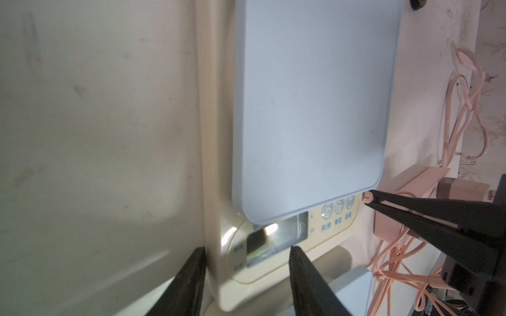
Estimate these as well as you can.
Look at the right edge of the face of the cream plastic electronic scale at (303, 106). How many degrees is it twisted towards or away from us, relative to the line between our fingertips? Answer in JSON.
{"direction": "away", "degrees": 31}
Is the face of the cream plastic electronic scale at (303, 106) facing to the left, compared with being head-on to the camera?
No.
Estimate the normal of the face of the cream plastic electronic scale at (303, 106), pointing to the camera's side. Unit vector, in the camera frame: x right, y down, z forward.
x=0.53, y=0.15, z=-0.84
